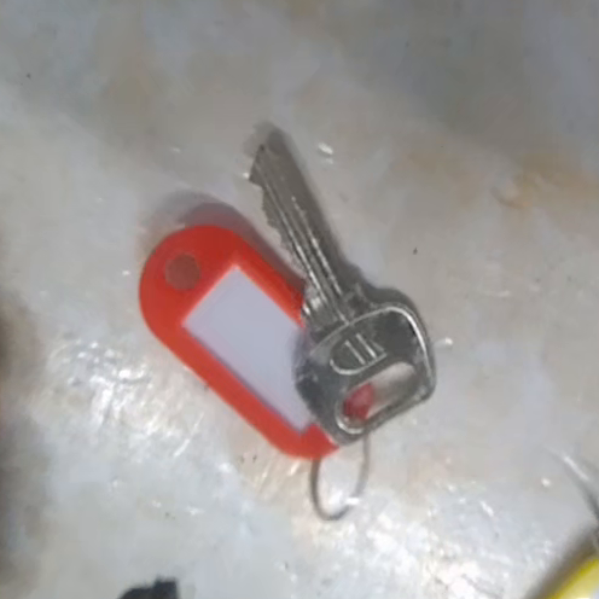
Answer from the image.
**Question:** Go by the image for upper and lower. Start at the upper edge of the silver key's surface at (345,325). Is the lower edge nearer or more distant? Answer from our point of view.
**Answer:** more distant

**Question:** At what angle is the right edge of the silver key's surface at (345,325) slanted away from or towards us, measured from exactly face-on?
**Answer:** 4 deg towards us

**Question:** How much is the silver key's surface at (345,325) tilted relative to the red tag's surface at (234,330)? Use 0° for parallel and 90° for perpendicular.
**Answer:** 3 deg

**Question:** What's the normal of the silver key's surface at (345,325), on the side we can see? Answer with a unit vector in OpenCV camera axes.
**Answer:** [-0.13, 0.29, -0.95]

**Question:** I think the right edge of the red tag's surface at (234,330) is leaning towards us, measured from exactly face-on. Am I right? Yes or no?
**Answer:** yes

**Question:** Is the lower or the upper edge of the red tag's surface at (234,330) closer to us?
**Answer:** the upper edge

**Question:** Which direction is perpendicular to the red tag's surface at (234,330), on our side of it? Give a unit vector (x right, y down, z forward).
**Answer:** [-0.08, 0.31, -0.95]

